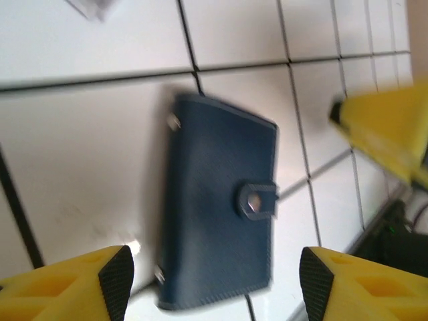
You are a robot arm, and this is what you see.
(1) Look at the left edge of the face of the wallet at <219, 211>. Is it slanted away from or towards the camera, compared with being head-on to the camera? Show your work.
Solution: Normal (right, down, forward): x=0.64, y=-0.03, z=-0.77
Result: Towards the camera
